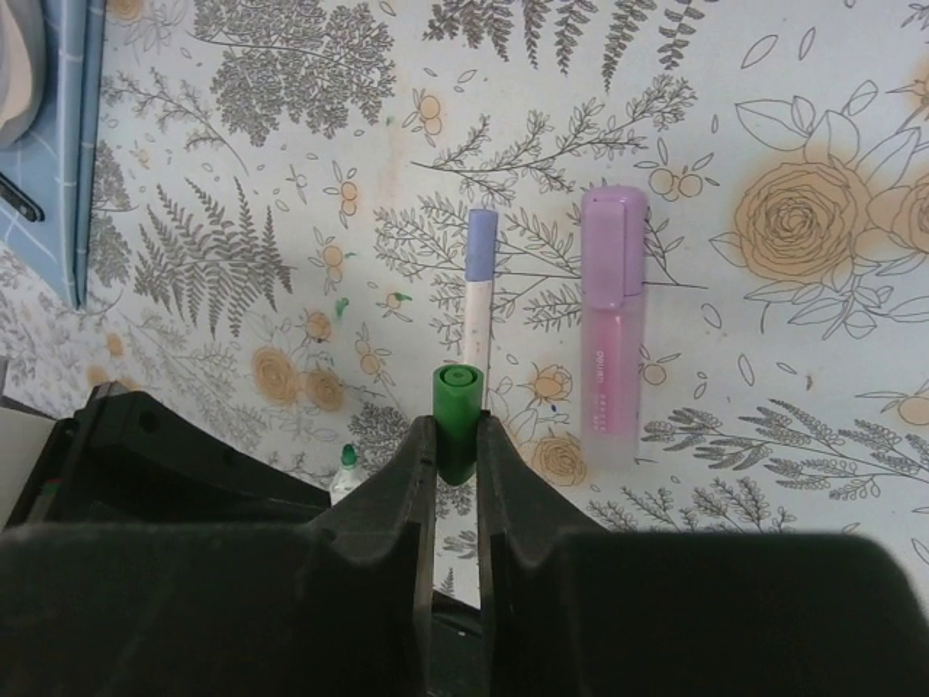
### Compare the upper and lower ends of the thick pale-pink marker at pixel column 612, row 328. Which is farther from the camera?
the lower end

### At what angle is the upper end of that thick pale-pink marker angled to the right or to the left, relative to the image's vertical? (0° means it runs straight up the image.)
to the right by 1°

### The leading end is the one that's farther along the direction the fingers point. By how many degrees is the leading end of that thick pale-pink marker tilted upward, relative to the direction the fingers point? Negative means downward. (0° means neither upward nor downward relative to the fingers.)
62

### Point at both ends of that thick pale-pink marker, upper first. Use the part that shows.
column 614, row 187 and column 609, row 466

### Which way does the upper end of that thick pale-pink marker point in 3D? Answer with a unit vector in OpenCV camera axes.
x=-0.08, y=-0.93, z=-0.37

